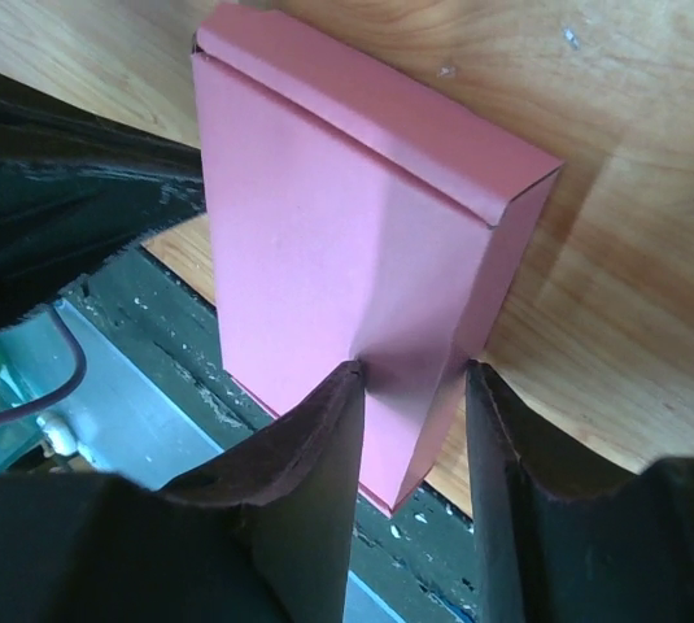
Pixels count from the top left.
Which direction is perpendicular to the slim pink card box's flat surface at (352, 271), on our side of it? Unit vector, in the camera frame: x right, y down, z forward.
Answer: (-0.65, 0.51, -0.56)
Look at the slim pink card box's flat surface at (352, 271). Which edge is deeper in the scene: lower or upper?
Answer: Lower
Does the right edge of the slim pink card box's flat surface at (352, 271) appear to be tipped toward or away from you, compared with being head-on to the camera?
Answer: Toward
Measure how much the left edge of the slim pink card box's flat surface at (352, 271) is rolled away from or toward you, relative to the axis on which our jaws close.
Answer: Away by 35°
